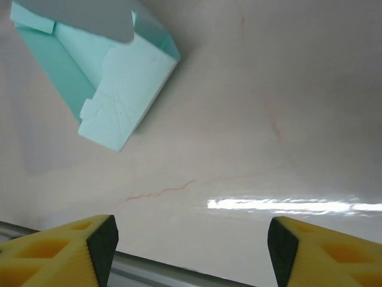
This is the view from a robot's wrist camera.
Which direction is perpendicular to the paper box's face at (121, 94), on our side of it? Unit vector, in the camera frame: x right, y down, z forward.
[0.11, 0.60, -0.79]
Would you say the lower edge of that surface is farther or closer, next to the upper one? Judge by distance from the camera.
farther
